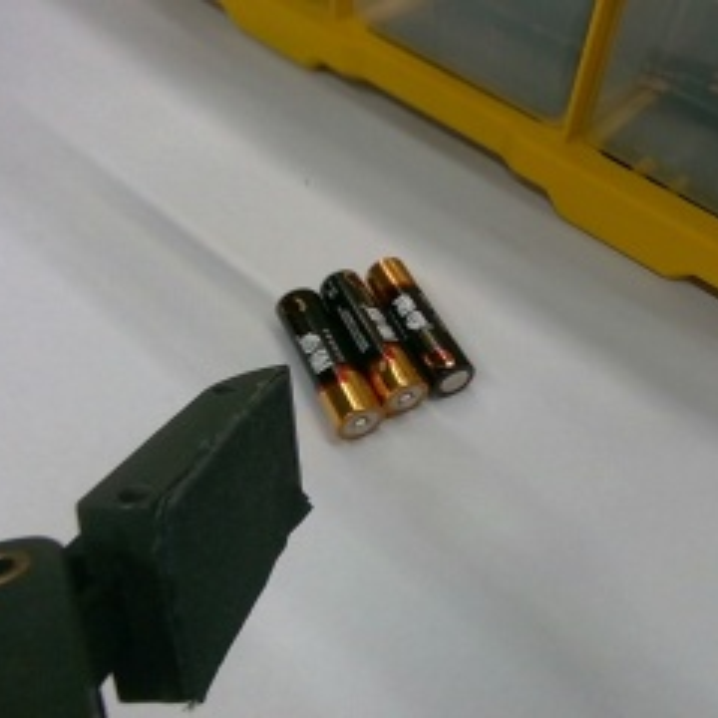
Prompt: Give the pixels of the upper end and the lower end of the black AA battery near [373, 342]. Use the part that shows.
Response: [335, 274] and [411, 408]

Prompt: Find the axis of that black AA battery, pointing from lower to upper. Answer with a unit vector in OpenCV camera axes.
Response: x=-0.40, y=-0.75, z=0.52

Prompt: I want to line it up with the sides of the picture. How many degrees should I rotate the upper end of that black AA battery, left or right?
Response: Turn it 30° right

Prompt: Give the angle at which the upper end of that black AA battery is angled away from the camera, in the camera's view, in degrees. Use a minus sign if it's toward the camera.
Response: 33

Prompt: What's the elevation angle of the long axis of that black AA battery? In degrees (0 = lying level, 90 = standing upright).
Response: 5°

